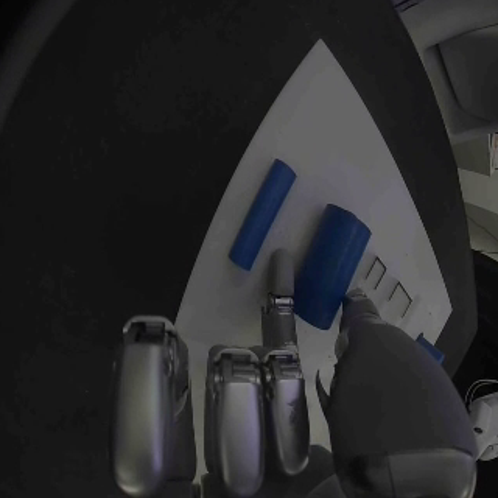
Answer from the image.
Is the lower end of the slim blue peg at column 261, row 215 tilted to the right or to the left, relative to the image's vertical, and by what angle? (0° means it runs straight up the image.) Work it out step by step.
Ends: lower column 237, row 266; upper column 287, row 165
Result: To the left by 26°.
